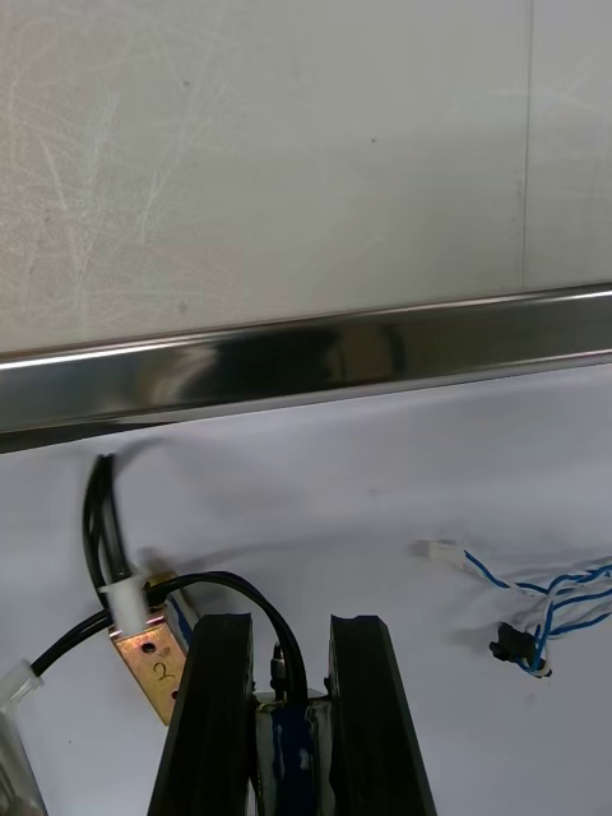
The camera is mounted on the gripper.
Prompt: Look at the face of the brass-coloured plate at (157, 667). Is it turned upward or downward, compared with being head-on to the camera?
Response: downward

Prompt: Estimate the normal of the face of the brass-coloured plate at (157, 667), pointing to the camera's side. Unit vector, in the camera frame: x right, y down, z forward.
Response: x=0.12, y=0.36, z=-0.92

